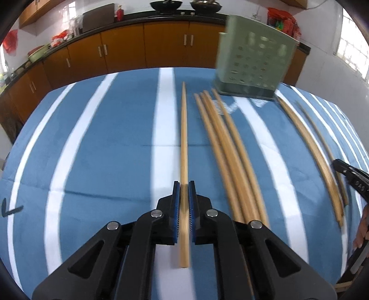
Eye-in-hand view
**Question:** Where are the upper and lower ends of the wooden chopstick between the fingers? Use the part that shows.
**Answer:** (x=183, y=82) and (x=184, y=268)

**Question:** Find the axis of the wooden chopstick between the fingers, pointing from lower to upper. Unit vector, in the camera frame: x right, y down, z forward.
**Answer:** [0.00, -0.81, 0.59]

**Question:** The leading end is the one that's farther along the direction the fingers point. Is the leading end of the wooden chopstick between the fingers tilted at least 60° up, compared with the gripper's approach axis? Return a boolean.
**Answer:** false

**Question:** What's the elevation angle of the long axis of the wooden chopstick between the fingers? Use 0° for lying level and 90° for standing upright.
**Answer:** 0°

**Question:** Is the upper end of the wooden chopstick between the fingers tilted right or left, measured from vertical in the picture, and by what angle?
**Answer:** 0°

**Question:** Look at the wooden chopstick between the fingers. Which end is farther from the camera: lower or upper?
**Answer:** upper

